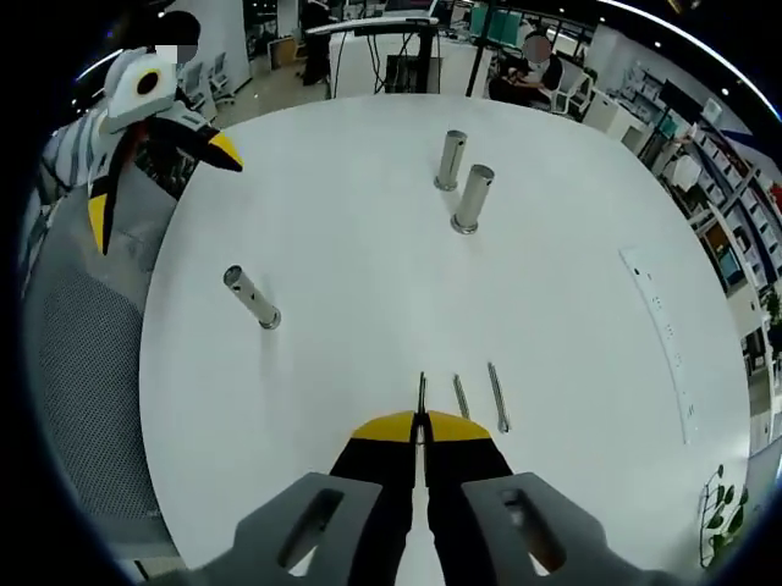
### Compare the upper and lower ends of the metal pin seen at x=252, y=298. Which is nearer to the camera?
Upper.

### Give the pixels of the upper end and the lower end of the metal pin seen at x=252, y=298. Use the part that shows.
x=227, y=270 and x=277, y=325

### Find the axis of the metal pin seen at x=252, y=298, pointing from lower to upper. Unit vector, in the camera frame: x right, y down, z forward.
[0.02, -0.47, -0.88]

